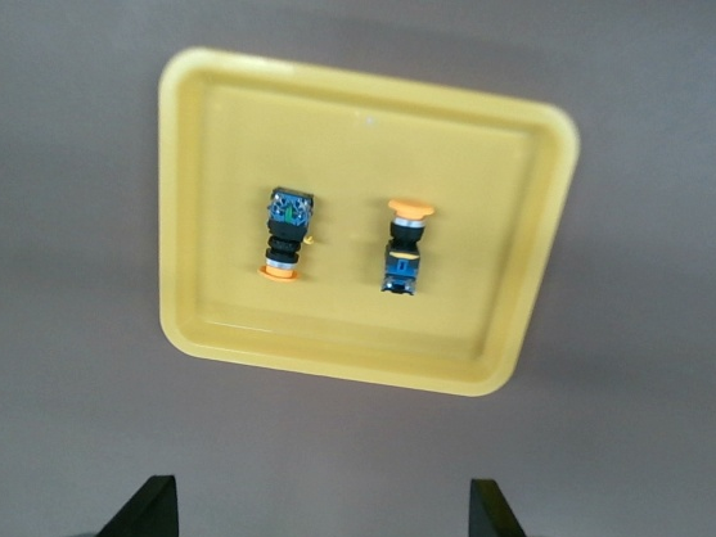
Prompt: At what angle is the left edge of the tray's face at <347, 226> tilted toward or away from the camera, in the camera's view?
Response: Away by 3°.

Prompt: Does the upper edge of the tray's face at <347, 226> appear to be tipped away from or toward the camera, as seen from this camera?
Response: Toward.

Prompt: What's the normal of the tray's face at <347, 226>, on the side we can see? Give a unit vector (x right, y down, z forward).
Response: (-0.03, 0.30, -0.96)

